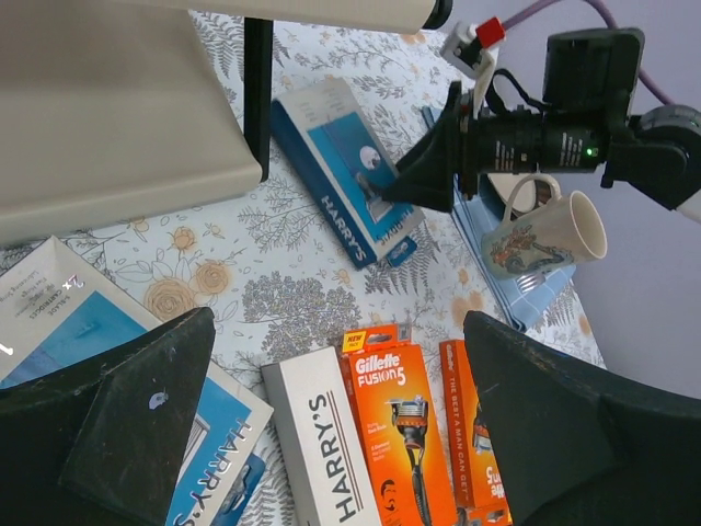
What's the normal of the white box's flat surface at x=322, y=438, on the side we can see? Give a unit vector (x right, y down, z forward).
[0.61, -0.31, -0.73]

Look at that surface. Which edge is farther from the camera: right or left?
the right edge

